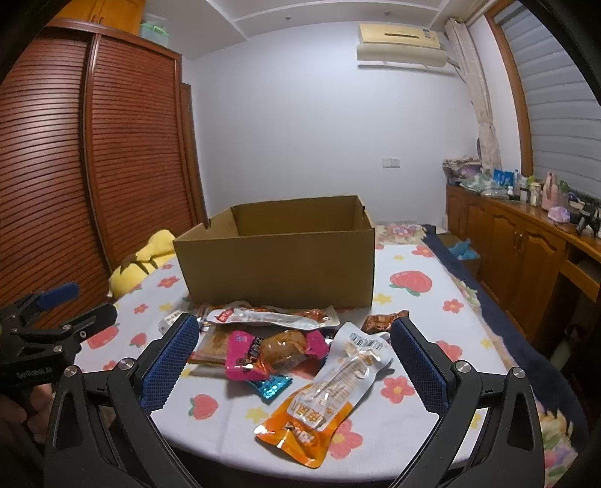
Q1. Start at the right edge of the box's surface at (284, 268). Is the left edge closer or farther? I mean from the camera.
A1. farther

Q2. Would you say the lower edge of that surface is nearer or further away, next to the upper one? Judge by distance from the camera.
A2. further away

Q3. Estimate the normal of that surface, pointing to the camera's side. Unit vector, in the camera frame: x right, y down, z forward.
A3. [-0.14, 0.41, -0.90]

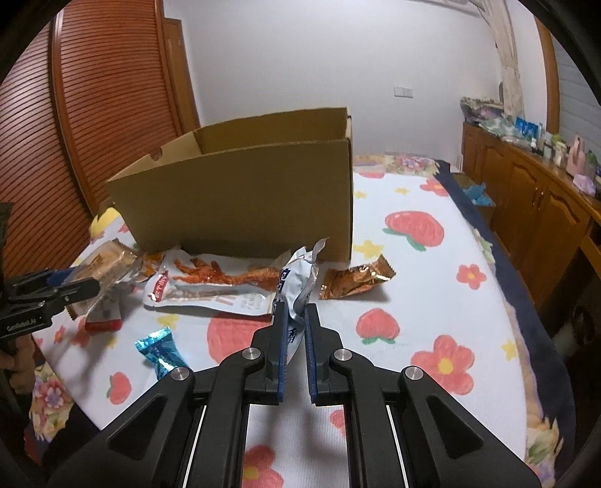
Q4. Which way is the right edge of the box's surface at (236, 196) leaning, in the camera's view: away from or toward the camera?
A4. toward the camera

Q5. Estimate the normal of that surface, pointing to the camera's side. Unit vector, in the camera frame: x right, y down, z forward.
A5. [-0.18, 0.67, -0.72]

